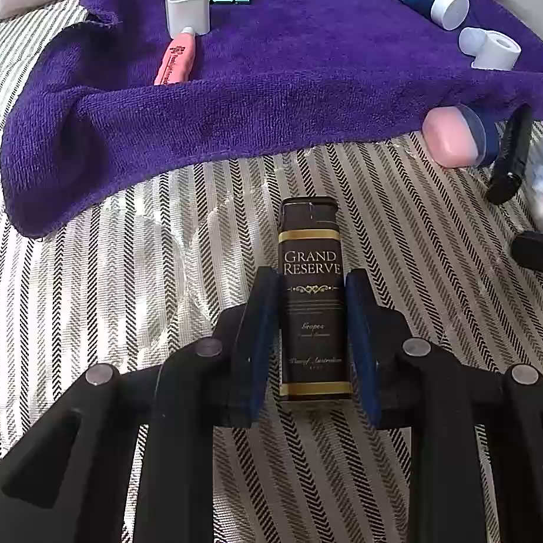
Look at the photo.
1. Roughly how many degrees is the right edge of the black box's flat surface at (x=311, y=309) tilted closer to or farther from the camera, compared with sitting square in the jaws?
Farther by 2°
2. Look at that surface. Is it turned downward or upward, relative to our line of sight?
Up
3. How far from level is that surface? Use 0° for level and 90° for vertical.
7°
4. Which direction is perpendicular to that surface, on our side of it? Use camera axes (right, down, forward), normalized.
[-0.05, -0.32, -0.94]
